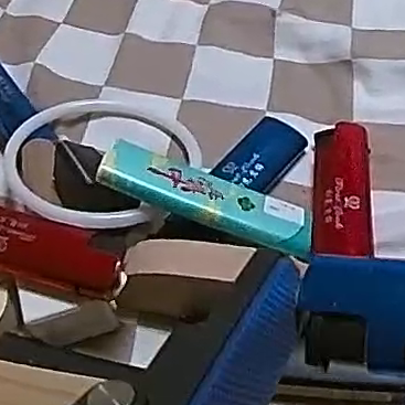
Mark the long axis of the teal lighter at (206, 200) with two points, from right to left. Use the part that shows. (313, 239) and (102, 156)
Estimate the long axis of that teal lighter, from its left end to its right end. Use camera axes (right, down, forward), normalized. [0.94, 0.34, 0.03]
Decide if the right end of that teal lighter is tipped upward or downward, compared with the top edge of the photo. Down
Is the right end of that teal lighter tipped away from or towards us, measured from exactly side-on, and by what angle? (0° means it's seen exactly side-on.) Away by 2 degrees
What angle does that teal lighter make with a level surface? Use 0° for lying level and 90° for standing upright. 20 degrees
